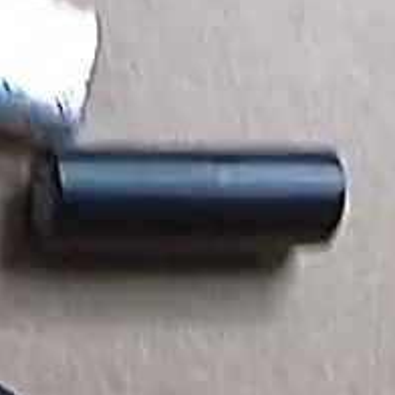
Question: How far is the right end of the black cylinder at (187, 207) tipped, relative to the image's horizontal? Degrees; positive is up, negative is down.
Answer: 2

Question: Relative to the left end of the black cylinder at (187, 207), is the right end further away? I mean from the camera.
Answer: Yes.

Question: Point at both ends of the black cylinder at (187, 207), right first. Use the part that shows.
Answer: (344, 200) and (28, 209)

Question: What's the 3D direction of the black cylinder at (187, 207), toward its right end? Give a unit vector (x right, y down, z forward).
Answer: [0.90, 0.01, 0.43]

